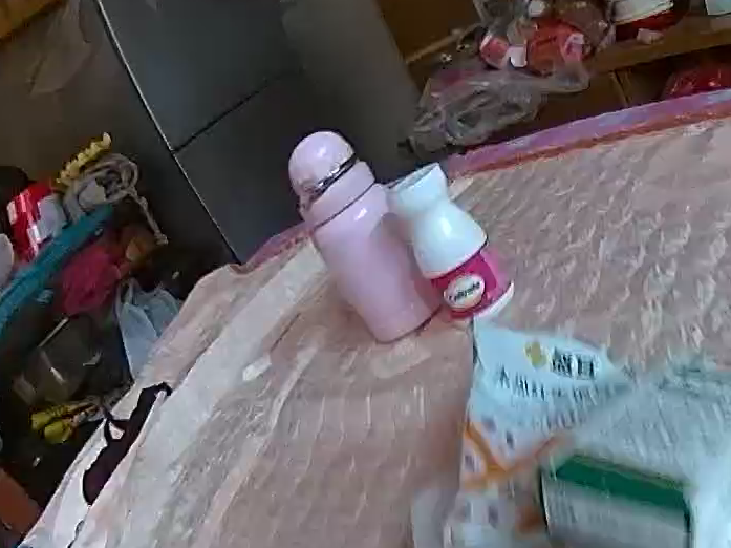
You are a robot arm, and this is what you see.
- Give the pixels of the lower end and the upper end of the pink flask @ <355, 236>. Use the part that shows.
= <408, 334> and <308, 136>
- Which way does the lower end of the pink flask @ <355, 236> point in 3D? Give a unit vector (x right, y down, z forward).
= (0.50, 0.85, 0.19)
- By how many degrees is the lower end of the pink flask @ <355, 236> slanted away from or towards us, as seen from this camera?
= 8 degrees away.
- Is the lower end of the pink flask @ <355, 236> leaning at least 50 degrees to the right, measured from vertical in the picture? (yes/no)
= No.
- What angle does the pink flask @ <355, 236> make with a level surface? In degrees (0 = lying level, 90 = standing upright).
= 83 degrees.
